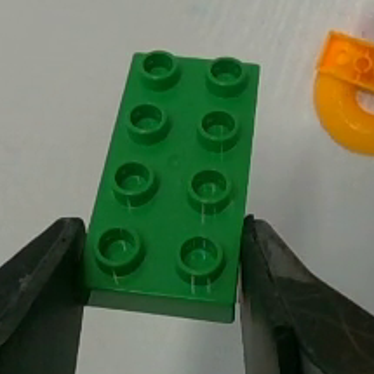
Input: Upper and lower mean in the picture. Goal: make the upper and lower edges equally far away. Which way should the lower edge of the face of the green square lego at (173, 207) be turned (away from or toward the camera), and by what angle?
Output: Turn it 31 degrees away from the camera
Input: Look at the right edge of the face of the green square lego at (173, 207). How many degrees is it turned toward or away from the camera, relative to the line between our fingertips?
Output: 1 degree away from the camera
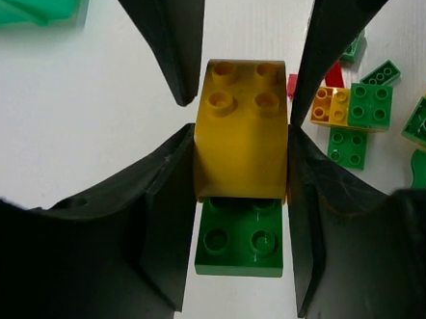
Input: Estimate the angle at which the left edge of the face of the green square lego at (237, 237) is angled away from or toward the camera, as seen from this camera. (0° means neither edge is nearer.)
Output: 4 degrees away from the camera
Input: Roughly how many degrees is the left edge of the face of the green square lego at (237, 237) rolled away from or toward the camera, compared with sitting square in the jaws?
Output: 1 degree away from the camera
